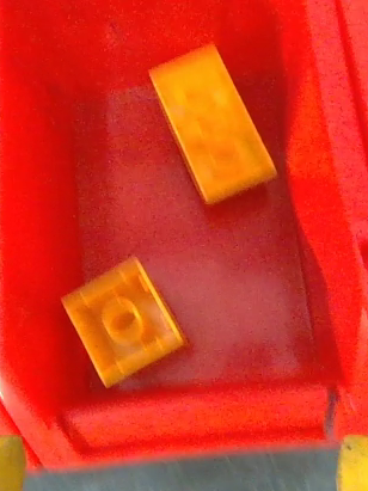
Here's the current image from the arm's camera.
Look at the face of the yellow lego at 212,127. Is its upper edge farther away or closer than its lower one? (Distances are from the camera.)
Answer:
Farther away.
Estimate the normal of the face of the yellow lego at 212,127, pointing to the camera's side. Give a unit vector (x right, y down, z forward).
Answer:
[-0.09, -0.26, -0.96]
